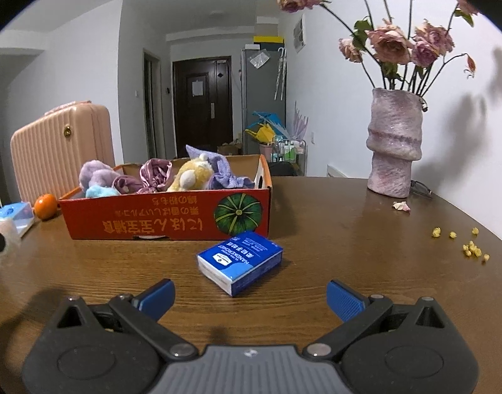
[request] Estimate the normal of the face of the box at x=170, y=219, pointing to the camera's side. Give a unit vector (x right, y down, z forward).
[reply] (0.00, 0.40, -0.92)
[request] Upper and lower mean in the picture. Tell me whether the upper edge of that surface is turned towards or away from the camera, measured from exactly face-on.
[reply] towards
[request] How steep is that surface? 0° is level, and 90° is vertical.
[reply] 86 deg
